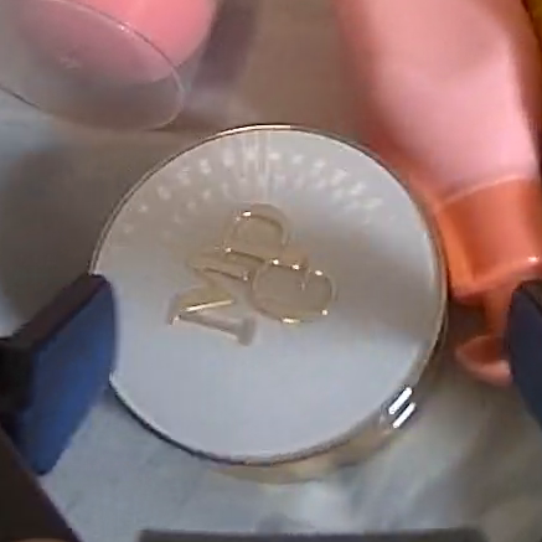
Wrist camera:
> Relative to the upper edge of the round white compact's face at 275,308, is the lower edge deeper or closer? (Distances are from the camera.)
closer
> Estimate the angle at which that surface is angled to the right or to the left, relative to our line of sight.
left by 7°
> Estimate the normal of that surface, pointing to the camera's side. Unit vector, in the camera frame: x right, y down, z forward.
[-0.12, -0.39, -0.91]
